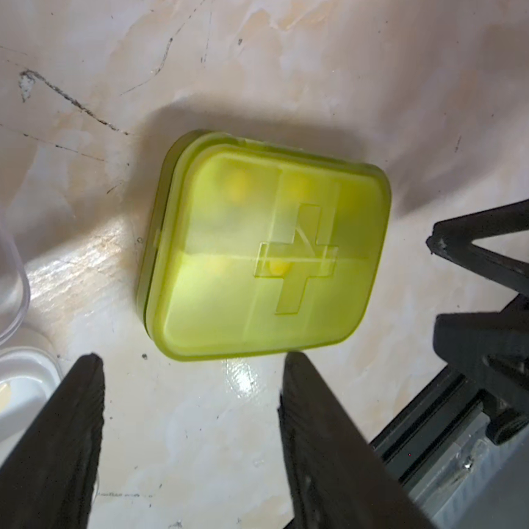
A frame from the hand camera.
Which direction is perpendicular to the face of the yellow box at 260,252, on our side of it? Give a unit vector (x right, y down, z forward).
[0.59, 0.35, -0.73]
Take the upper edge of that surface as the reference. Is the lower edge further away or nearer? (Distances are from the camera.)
further away
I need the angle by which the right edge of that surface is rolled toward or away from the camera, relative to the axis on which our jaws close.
away from the camera by 26°
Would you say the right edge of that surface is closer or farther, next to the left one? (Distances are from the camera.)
farther
